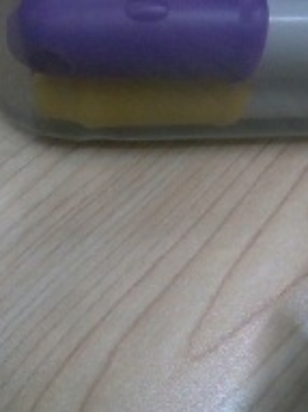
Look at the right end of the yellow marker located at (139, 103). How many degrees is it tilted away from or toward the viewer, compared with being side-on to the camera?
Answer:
away from the viewer by 10 degrees
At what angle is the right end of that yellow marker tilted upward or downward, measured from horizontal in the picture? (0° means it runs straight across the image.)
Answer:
downward by 1 degree
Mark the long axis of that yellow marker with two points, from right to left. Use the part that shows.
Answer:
(249, 105) and (35, 100)
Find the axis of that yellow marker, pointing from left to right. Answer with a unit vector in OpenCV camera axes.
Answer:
(0.98, 0.03, 0.21)
